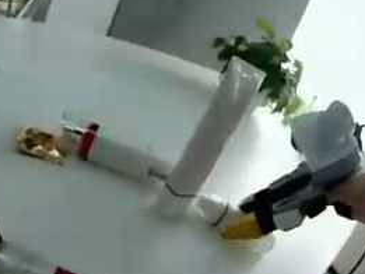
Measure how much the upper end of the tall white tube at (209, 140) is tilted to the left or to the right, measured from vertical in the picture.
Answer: 30° right.
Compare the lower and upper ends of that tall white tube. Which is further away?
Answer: Lower.
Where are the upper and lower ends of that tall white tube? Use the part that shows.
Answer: (250, 65) and (164, 214)
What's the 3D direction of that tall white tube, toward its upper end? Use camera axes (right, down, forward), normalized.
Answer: x=0.46, y=-0.83, z=-0.31
